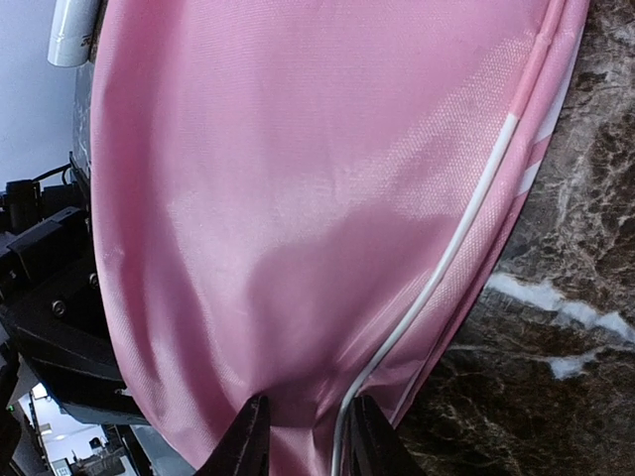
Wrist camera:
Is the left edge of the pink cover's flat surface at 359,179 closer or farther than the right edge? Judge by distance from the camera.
Farther
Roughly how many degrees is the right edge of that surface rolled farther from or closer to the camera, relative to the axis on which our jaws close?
Closer to the camera by 27 degrees
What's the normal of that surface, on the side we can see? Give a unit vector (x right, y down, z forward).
[-0.44, 0.19, -0.88]
